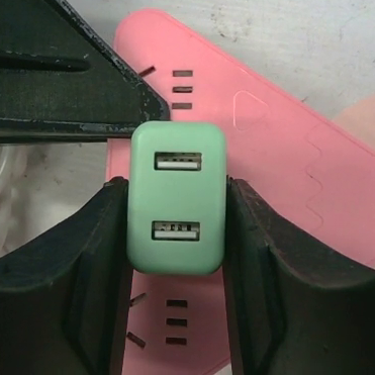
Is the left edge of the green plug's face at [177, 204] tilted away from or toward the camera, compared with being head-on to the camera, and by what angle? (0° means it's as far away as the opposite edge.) 3 degrees away from the camera
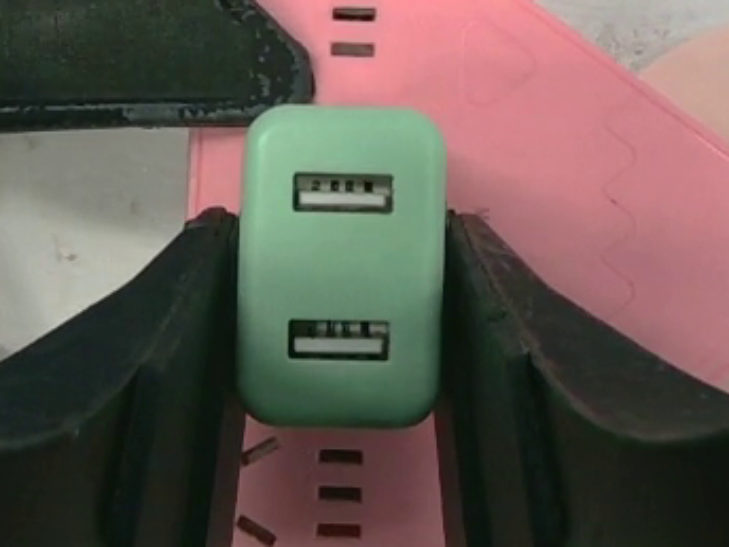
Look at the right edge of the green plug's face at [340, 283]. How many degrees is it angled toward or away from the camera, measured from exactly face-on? 1 degree toward the camera
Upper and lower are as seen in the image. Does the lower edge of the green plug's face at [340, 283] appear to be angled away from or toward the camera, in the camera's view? Away from the camera
